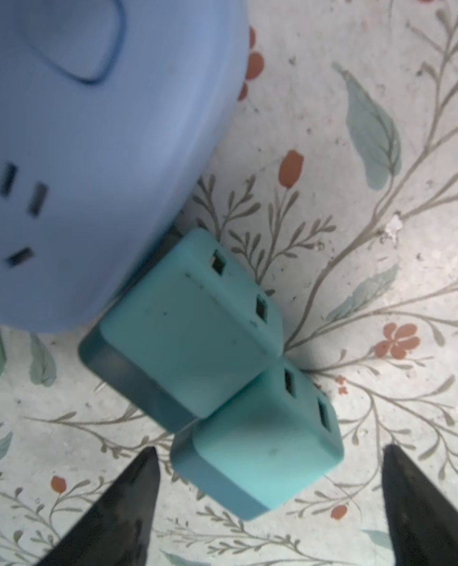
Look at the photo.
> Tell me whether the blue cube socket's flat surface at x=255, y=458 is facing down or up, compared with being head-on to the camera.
down
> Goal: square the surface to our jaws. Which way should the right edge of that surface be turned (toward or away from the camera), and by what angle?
0 degrees
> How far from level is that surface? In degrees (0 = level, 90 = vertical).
3 degrees
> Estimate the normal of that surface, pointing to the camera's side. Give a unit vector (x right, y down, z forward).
x=-0.10, y=0.38, z=-0.92
